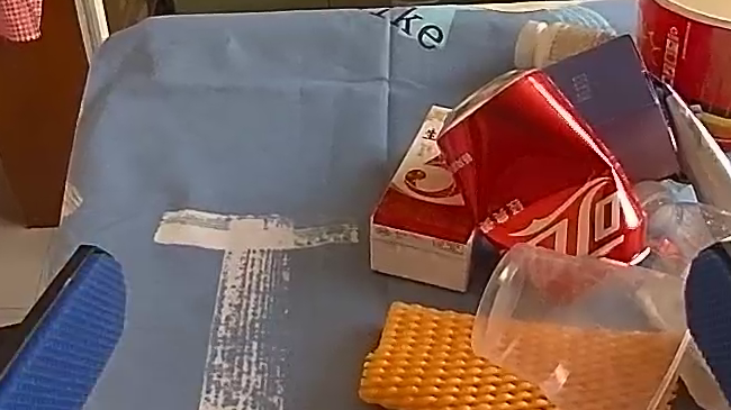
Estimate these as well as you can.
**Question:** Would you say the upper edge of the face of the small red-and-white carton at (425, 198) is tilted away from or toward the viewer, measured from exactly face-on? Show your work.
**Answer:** Normal (right, down, forward): [-0.03, -0.76, -0.65]
Result: Away from the viewer

